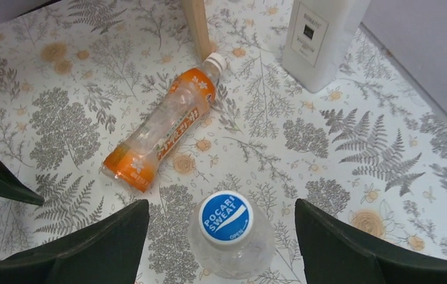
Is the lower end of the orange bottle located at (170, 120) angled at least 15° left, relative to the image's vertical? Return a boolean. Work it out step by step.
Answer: Ends: lower (118, 183); upper (222, 57)
Result: true
